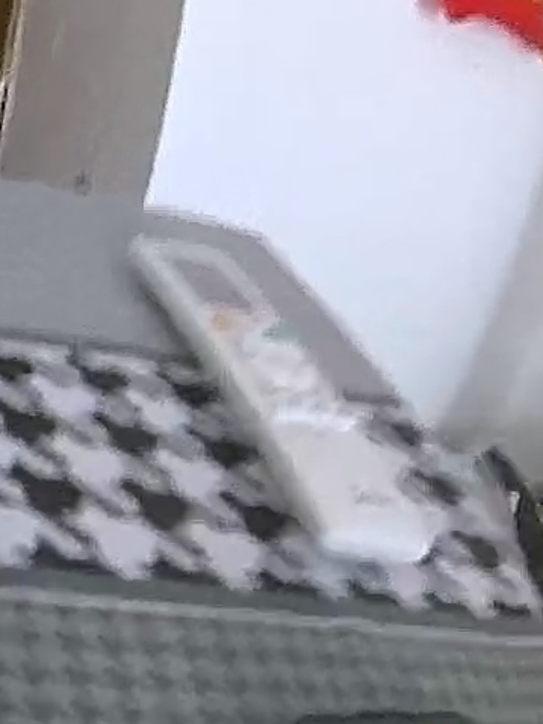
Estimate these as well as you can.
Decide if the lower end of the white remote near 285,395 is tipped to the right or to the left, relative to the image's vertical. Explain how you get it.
Ends: lower 401,576; upper 149,227
Result: Right
